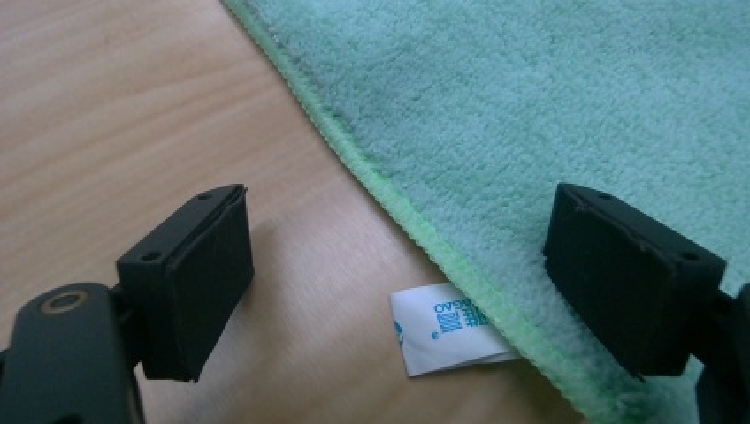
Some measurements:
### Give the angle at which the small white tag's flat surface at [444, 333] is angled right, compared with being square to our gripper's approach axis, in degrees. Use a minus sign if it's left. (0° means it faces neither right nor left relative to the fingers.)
-3

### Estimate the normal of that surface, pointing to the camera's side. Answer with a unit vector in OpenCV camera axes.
[-0.04, -0.37, -0.93]

